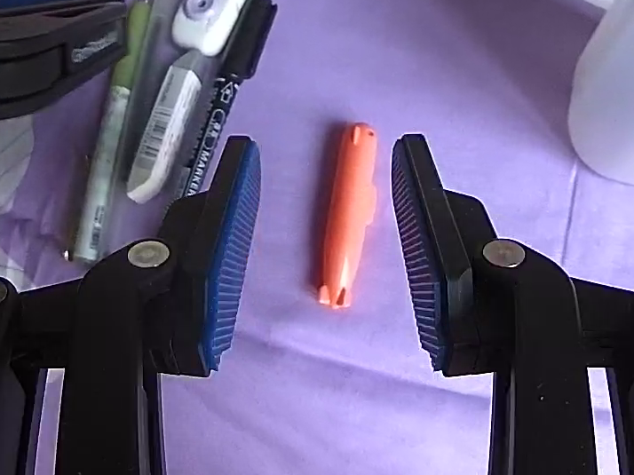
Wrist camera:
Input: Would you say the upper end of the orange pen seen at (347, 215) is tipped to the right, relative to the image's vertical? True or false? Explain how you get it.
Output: Ends: upper (362, 122); lower (332, 308)
Result: True
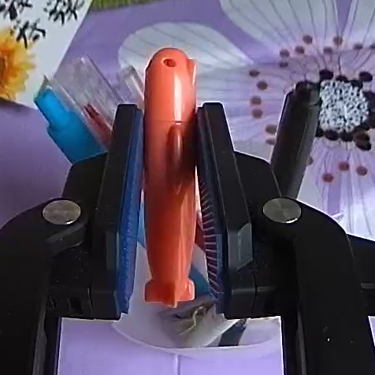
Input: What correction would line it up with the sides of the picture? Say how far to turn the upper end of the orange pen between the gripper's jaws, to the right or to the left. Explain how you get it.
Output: Ends: upper (169, 49); lower (173, 307)
Result: Turn it to the right by 1°
